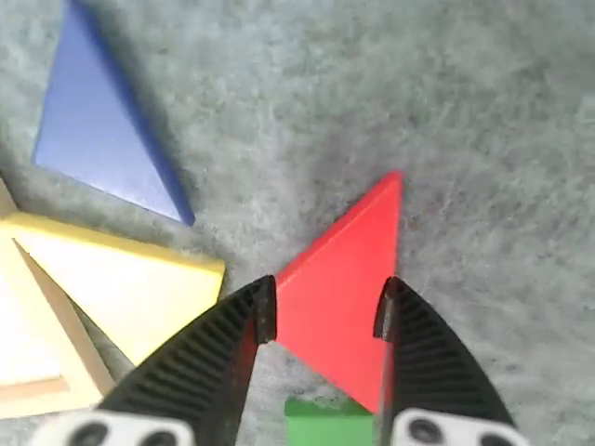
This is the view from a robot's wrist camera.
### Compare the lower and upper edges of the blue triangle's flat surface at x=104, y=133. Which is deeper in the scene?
lower

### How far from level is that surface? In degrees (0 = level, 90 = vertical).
1 degree

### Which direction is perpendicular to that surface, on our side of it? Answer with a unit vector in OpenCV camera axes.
[-0.01, 0.46, -0.89]

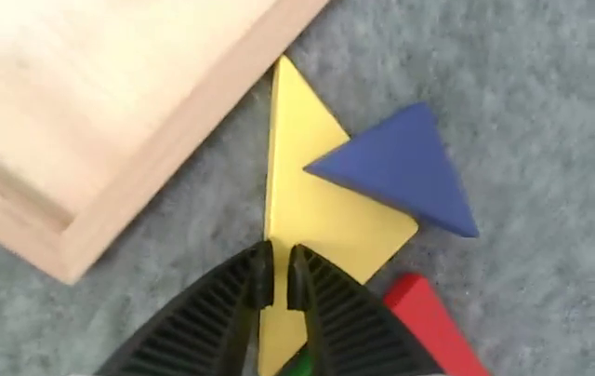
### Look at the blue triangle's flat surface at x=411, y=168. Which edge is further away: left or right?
right

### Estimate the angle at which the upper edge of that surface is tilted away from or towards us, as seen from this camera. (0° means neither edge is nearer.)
6 degrees away

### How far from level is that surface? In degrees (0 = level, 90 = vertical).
12 degrees

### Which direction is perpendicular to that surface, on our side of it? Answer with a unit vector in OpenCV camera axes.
[0.35, -0.05, -0.94]

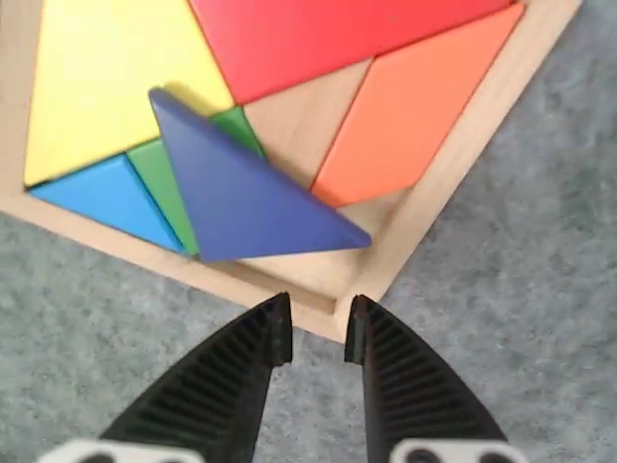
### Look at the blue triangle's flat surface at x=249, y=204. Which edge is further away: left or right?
left

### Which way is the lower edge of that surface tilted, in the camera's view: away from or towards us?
away

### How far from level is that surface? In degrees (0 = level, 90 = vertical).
4 degrees

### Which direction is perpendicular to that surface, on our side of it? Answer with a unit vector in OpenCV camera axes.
[-0.07, 0.56, -0.83]

